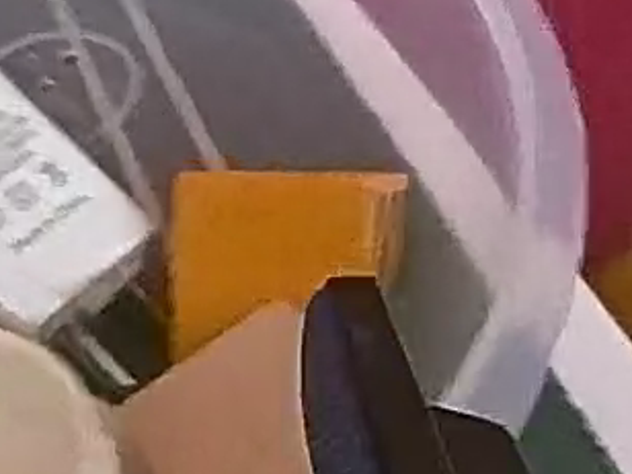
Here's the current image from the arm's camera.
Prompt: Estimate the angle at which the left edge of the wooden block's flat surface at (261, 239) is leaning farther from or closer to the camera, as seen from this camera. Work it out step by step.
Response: Normal (right, down, forward): x=-0.16, y=-0.02, z=-0.99
Result: 11° farther from the camera

